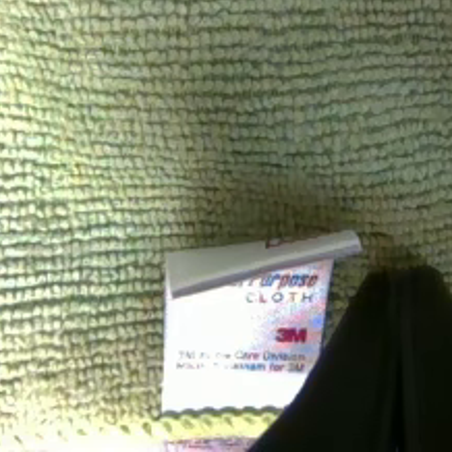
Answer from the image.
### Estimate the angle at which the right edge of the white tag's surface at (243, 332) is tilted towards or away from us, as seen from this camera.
towards by 3°

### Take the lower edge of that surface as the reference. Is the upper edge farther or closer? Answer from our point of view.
closer

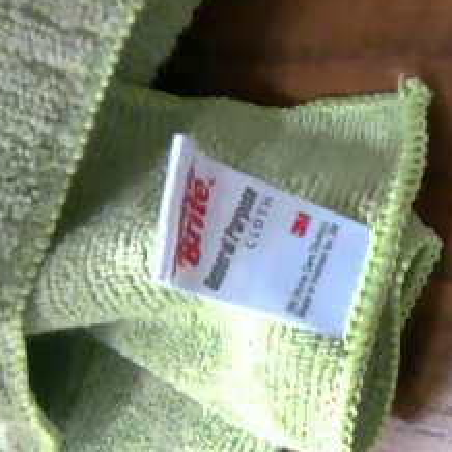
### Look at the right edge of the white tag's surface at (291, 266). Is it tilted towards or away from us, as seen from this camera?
away

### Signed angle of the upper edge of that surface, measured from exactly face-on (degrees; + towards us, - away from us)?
0

